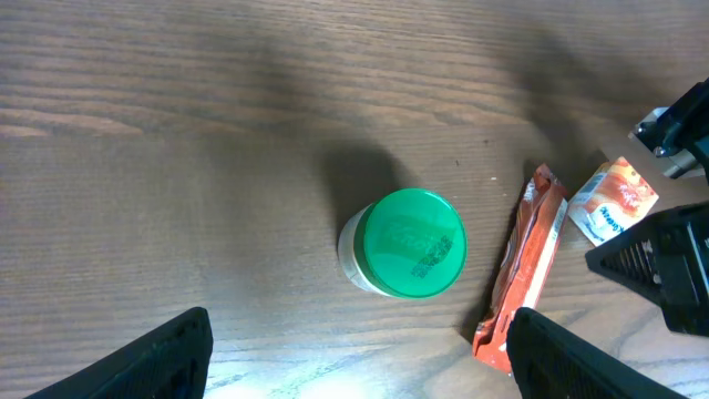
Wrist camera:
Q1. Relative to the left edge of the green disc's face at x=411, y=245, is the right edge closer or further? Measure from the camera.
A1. further

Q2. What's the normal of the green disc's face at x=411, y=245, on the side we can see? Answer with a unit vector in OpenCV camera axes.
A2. x=0.21, y=-0.18, z=-0.96

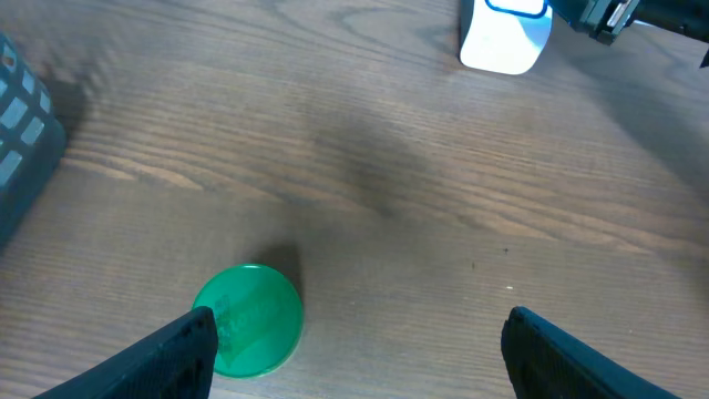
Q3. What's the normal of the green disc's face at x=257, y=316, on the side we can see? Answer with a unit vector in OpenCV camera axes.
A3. x=0.25, y=-0.41, z=-0.88

